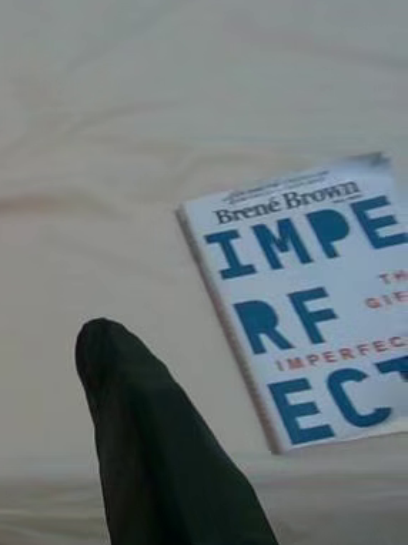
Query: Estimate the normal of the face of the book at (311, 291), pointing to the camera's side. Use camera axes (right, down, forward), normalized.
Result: [0.15, -0.50, -0.85]
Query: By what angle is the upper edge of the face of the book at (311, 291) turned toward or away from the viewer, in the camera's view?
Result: away by 30 deg
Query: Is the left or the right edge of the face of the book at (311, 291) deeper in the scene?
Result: right
